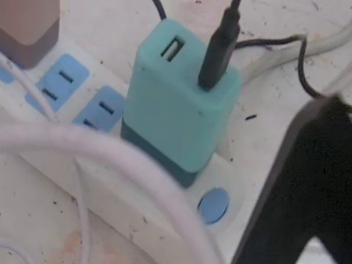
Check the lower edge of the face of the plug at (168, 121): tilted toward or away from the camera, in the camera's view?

Away.

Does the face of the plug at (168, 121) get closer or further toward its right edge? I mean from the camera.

Closer.

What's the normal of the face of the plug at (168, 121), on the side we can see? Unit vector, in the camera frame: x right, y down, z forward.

[-0.49, 0.56, -0.67]

